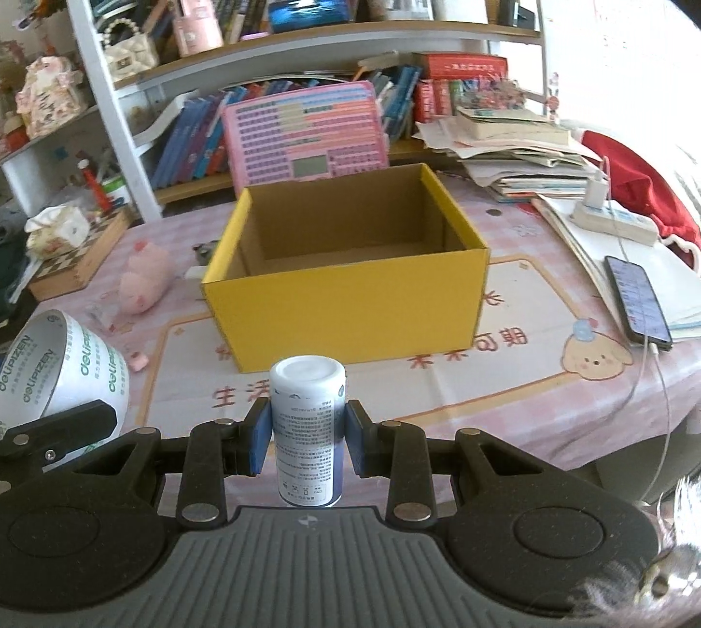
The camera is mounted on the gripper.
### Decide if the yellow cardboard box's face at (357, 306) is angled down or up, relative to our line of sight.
Down

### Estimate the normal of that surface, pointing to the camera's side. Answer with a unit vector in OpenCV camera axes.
[0.07, 0.67, -0.74]

